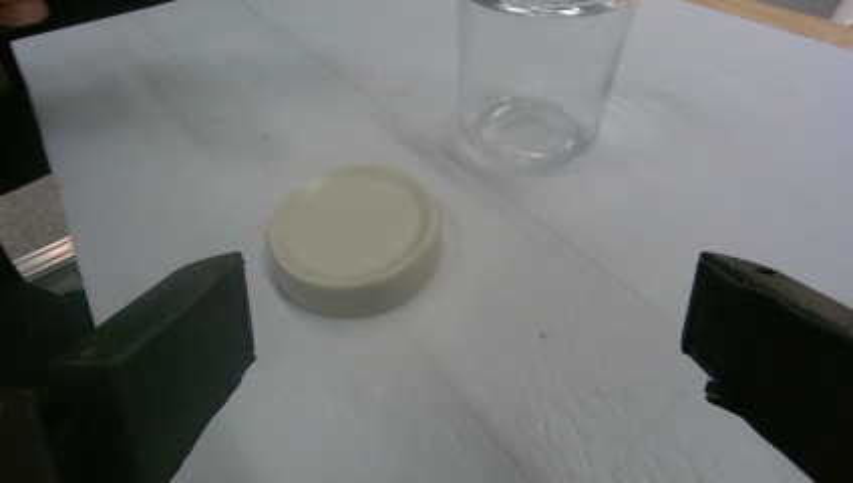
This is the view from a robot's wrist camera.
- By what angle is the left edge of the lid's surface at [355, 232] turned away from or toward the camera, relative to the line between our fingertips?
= 4° away
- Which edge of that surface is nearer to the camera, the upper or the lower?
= lower
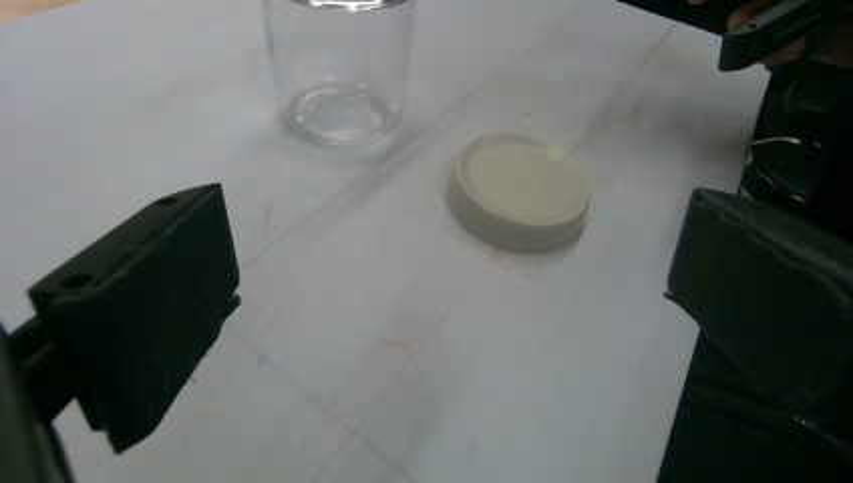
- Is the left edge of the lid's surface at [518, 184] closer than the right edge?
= yes
